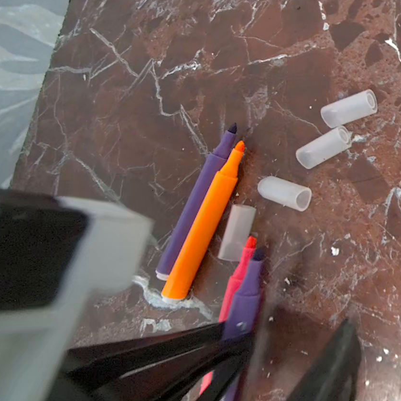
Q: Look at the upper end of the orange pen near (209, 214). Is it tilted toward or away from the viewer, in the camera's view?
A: Toward.
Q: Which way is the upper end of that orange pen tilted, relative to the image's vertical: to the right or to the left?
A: Right.
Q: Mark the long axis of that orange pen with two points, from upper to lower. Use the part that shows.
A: (243, 141) and (171, 300)
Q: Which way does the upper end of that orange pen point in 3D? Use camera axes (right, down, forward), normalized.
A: (0.34, -0.90, -0.28)
